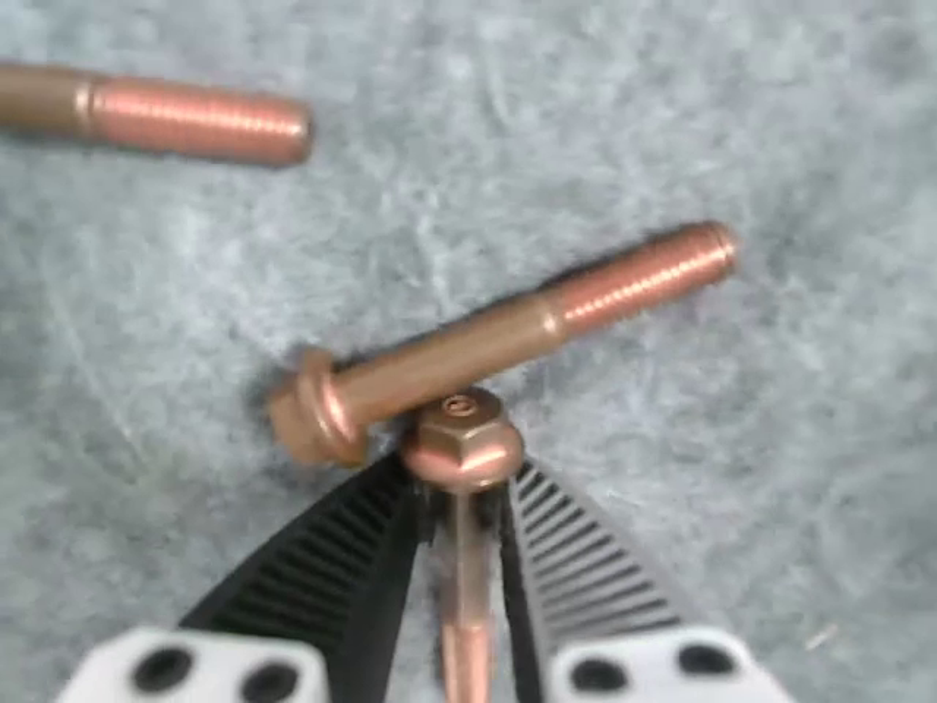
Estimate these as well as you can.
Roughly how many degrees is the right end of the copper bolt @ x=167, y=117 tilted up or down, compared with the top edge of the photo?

Down by 7 deg

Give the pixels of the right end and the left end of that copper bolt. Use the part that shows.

x=311, y=137 and x=0, y=96

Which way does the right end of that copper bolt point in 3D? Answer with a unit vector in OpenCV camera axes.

(0.99, 0.11, 0.10)

